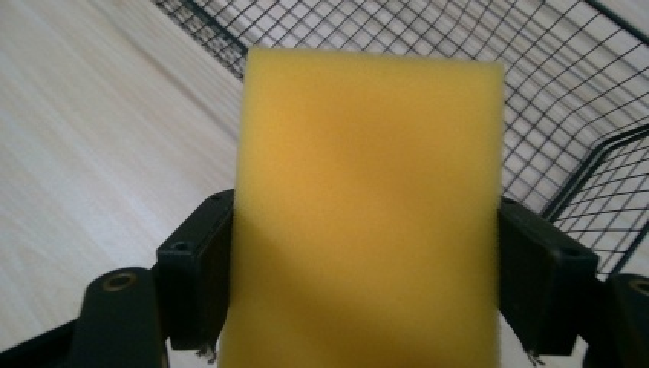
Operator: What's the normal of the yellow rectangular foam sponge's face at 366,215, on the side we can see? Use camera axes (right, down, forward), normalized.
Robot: (0.01, -0.06, -1.00)
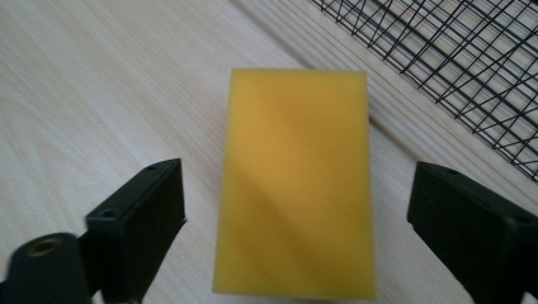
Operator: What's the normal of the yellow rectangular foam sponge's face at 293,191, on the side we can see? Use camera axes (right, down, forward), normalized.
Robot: (-0.03, -0.22, -0.98)
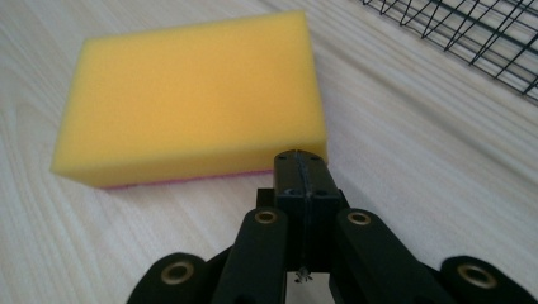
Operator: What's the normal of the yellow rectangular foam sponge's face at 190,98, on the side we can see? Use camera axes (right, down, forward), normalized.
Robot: (-0.09, -0.38, -0.92)
